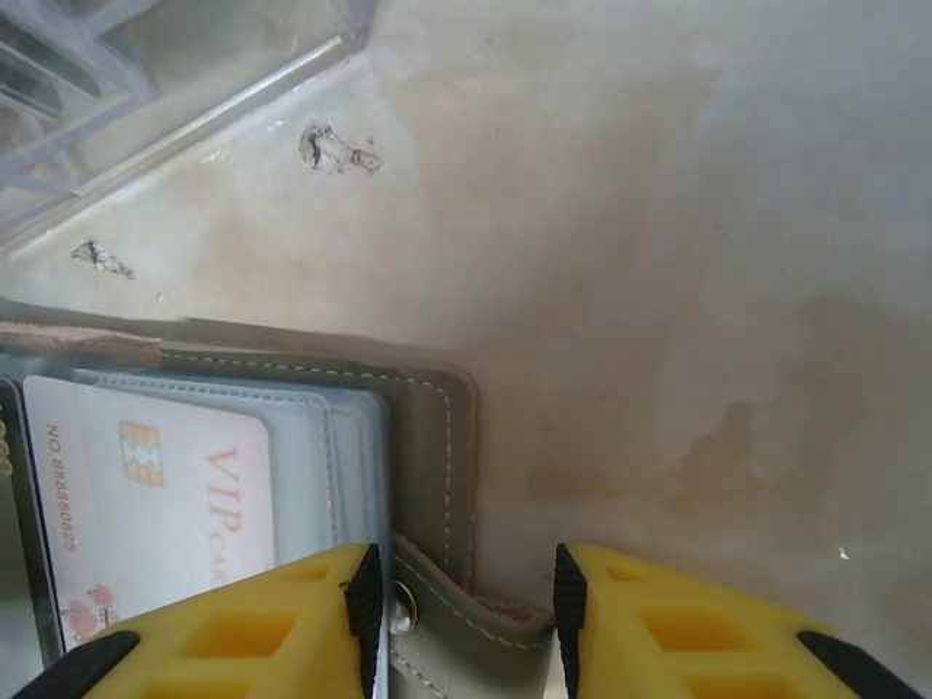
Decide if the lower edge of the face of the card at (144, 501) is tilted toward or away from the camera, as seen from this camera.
away from the camera
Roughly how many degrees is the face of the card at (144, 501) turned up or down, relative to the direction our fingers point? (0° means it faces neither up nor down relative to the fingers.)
13° up
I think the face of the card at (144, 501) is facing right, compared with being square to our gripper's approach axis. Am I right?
no
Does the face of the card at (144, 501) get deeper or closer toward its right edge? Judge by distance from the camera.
closer
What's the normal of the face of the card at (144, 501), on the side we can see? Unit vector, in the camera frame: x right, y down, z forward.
x=-0.30, y=0.21, z=-0.93
